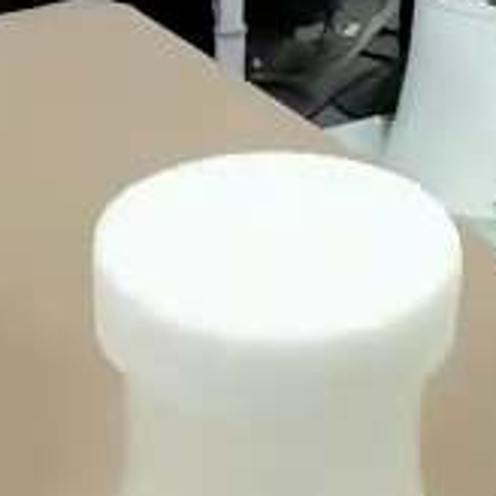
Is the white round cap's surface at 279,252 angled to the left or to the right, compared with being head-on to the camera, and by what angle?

right by 1°

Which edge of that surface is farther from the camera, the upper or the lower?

upper

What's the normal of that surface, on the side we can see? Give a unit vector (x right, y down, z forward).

[0.00, -0.85, -0.53]

